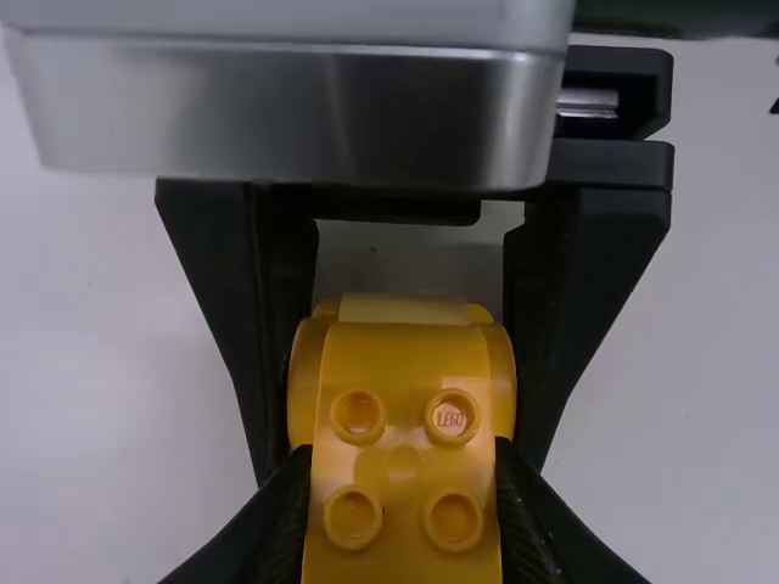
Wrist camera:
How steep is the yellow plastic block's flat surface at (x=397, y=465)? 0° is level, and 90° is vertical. 4°
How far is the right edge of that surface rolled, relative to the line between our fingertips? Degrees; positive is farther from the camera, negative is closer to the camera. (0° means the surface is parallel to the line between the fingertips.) -1
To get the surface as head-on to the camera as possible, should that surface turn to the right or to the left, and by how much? turn it right by 1°
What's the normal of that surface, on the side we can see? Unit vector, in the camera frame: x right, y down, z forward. (-0.03, -0.39, -0.92)
